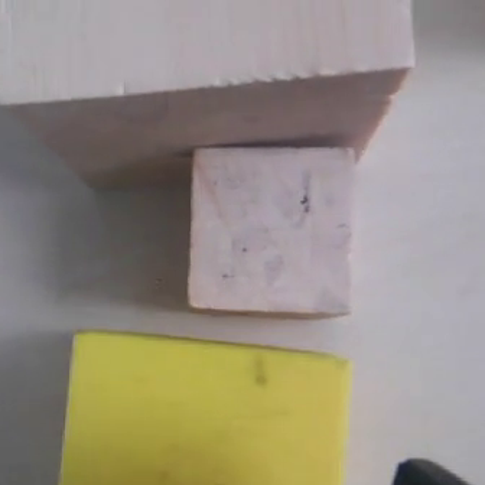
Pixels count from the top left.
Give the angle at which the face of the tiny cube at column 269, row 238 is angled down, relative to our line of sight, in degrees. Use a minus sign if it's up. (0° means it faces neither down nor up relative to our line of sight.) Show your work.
Normal (right, down, forward): (-0.02, -0.12, -0.99)
Result: -7
